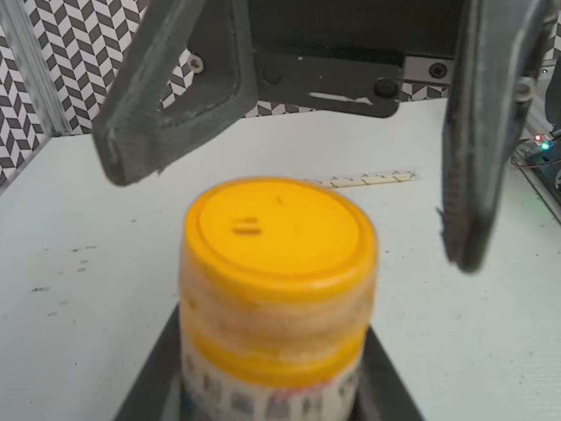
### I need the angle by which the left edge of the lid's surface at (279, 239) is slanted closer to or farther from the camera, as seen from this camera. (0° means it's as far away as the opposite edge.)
closer by 6 deg

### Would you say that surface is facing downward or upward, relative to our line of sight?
up

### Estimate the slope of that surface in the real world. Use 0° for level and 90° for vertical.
12 deg

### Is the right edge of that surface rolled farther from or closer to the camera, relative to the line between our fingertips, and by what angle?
farther by 2 deg

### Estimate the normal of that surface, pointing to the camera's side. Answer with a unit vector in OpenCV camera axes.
(0.07, -0.80, -0.60)

